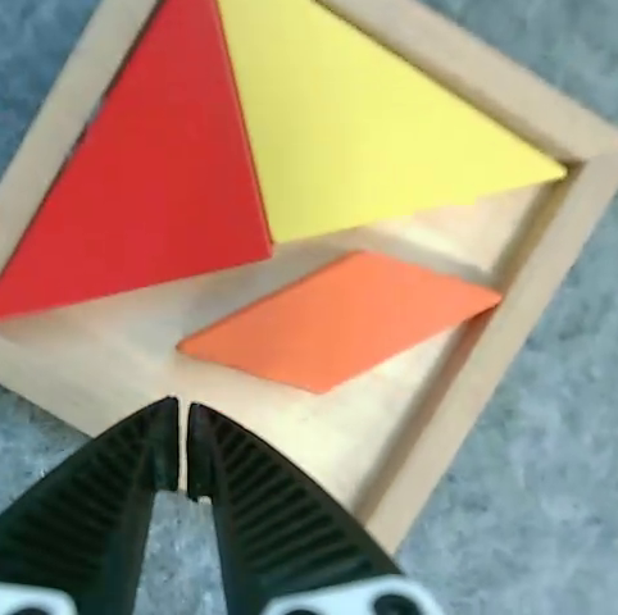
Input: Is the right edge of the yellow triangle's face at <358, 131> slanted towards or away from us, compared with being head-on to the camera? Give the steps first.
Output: Normal (right, down, forward): (0.18, 0.05, -0.98)
Result: away
